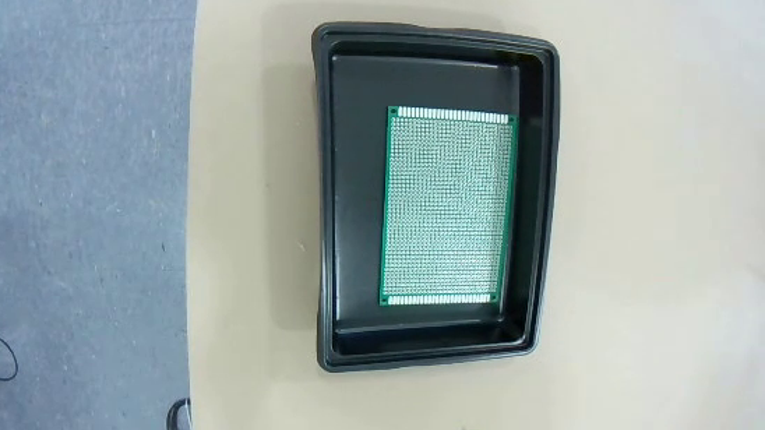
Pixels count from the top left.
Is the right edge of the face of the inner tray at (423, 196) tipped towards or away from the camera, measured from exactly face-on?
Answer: Away from the camera.
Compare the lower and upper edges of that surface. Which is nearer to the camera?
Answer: The upper edge.
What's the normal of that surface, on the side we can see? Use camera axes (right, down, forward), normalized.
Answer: [0.21, 0.21, -0.95]
